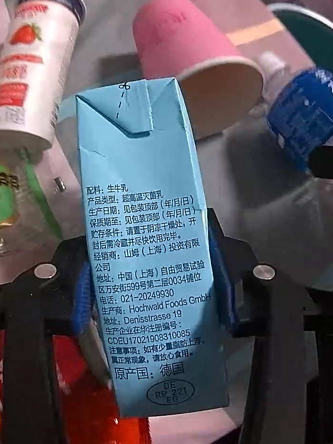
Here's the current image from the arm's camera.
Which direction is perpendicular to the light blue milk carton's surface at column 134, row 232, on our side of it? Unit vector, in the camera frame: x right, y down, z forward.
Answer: x=0.05, y=-0.06, z=-1.00
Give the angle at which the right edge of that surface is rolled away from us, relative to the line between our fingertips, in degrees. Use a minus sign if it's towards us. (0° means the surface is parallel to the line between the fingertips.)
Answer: -1
